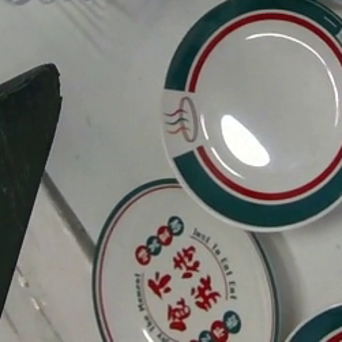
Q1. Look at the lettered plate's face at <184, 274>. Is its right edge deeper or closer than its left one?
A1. closer

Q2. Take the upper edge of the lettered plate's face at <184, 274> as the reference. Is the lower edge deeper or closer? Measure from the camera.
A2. deeper

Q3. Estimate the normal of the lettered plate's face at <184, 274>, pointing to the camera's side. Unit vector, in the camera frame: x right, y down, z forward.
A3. x=-0.59, y=0.11, z=-0.80

